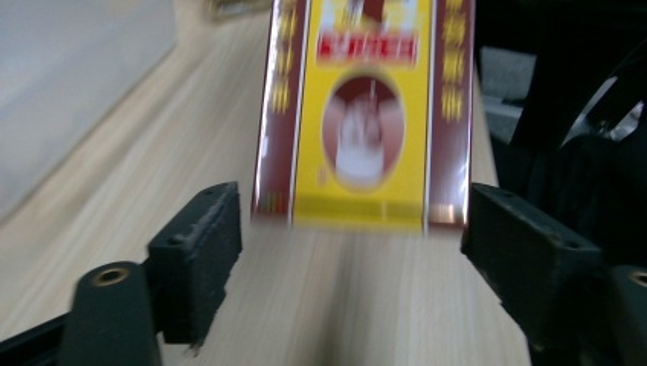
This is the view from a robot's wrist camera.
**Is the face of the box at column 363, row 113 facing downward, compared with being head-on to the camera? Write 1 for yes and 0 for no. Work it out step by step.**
Normal (right, down, forward): x=-0.06, y=-0.10, z=-0.99
Result: 0

